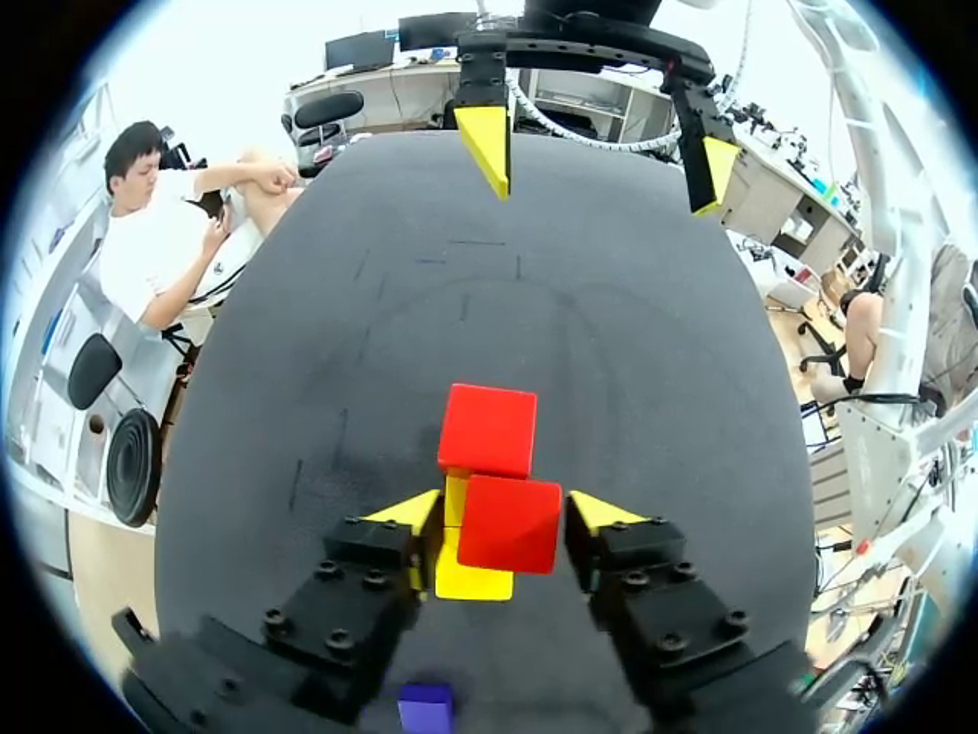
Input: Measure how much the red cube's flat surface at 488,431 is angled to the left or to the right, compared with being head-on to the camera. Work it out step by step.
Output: Normal (right, down, forward): x=0.01, y=-0.47, z=-0.88
Result: 0°
